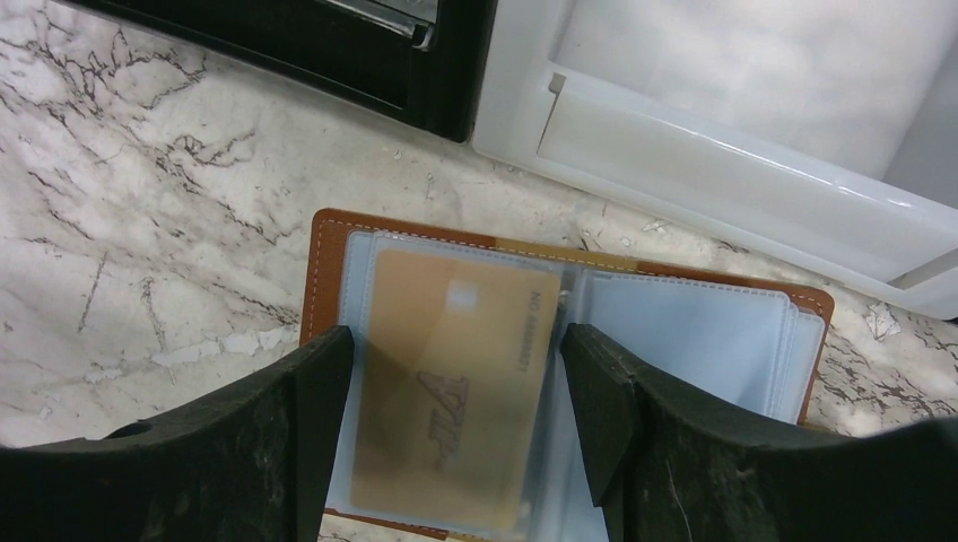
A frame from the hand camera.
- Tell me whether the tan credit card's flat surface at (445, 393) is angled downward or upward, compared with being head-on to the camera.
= Down.
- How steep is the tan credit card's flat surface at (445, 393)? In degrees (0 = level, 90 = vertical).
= 4°.
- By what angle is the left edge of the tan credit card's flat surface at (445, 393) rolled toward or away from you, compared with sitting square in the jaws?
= Away by 3°.
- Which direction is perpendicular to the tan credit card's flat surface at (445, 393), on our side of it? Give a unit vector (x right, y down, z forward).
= [-0.05, 0.15, -0.99]
